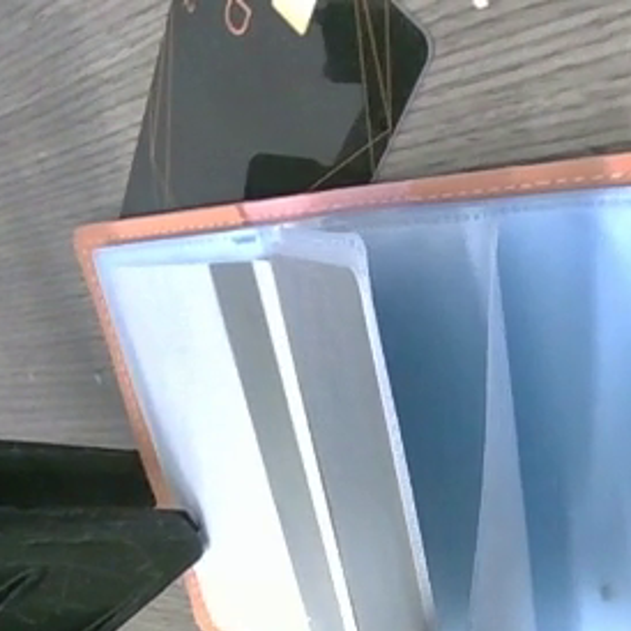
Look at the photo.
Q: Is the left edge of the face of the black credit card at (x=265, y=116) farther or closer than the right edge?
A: Farther.
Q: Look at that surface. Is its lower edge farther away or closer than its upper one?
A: Farther away.
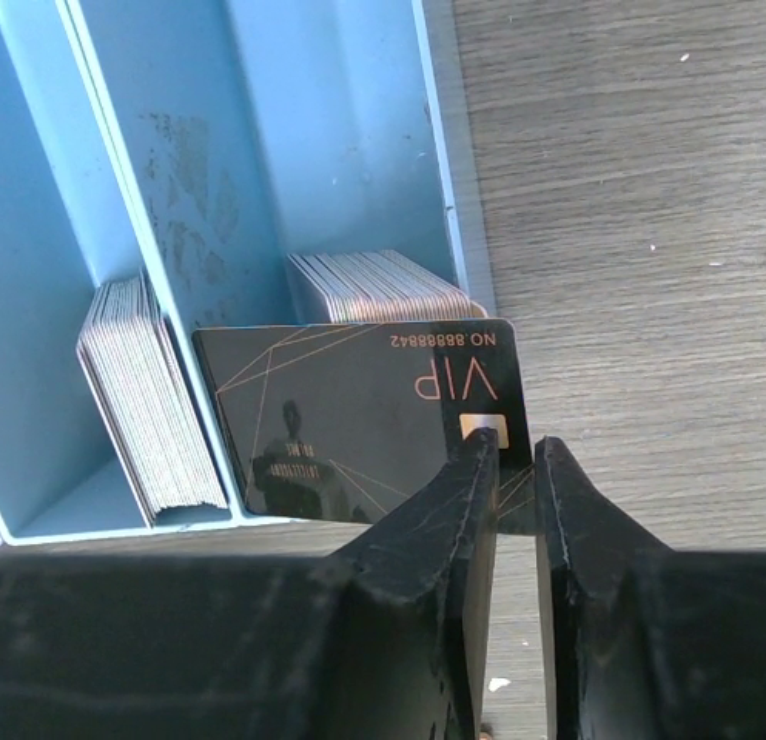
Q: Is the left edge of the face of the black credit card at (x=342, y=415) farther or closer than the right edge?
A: Farther.
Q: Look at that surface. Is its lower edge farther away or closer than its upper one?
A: Farther away.
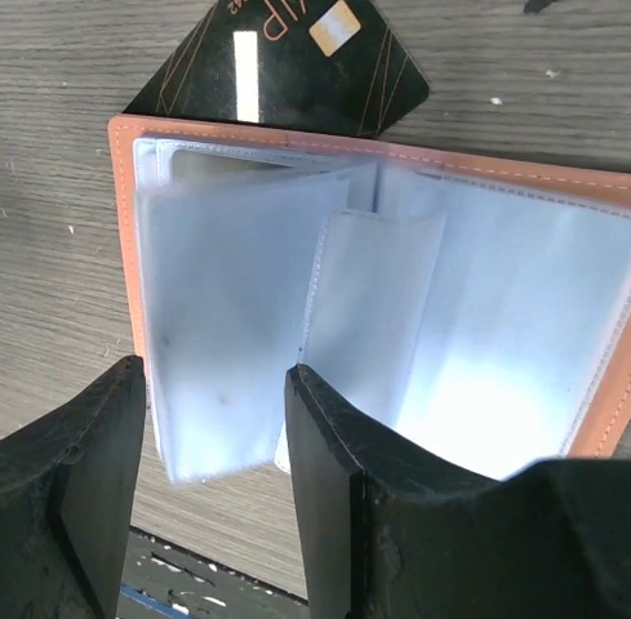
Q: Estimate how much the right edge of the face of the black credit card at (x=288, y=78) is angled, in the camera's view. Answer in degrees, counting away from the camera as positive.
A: -21
